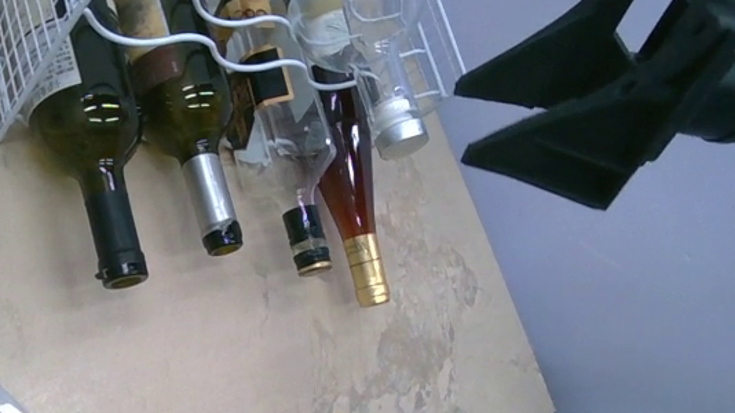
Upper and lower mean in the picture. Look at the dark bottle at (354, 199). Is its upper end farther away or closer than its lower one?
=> Farther away
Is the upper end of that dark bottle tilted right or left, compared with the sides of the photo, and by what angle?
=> Left by 7°
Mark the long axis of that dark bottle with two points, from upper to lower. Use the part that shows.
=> (341, 86) and (366, 305)
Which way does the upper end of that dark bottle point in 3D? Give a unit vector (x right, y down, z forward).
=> x=-0.14, y=-0.98, z=0.17
